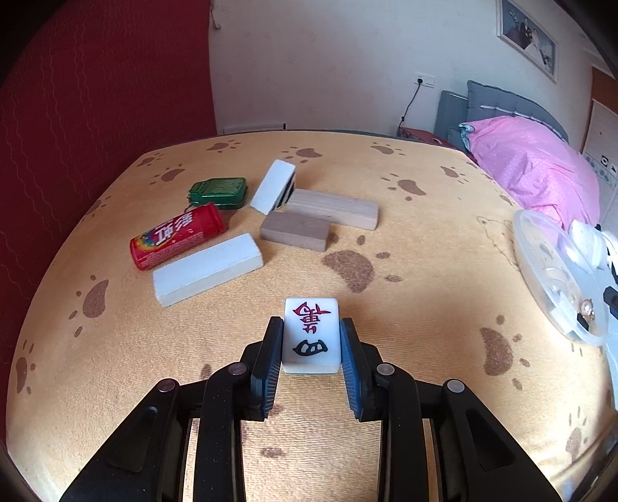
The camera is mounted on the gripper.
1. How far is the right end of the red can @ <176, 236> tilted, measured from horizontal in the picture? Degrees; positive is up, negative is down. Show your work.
Ends: right <221, 214>; left <133, 259>
Result: 27
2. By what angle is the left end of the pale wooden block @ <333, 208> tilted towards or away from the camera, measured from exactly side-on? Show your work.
Ends: left <287, 198>; right <378, 219>
Axis, right to left (right, down, forward): (-0.95, -0.25, 0.17)
Result: Away from the camera by 7 degrees
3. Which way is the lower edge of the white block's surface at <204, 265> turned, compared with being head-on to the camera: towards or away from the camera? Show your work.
Normal (right, down, forward): (0.05, -0.67, -0.74)
Result: Towards the camera
